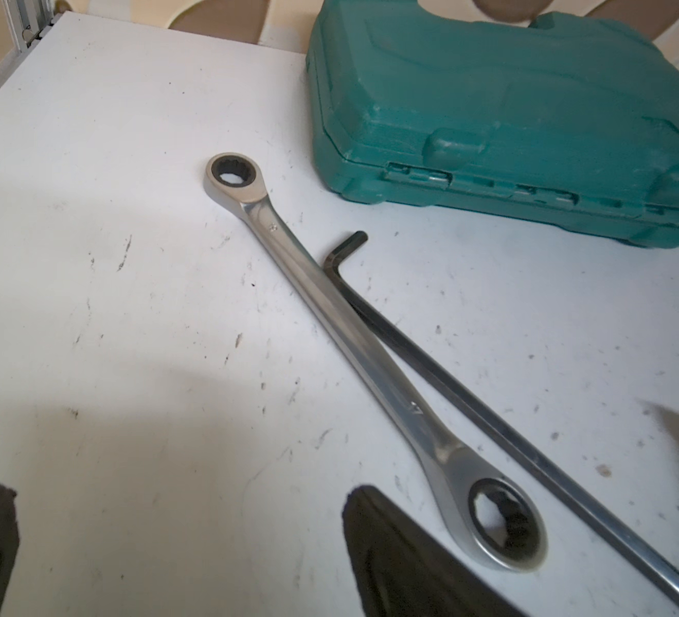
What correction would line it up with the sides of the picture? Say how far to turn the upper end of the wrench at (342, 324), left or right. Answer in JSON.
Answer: {"turn": "right", "degrees": 37}
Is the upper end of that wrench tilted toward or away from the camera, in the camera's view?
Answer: Away.
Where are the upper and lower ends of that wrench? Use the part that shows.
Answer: (214, 155) and (529, 571)
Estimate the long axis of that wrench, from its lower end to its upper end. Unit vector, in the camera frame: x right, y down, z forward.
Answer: [-0.59, -0.78, 0.22]
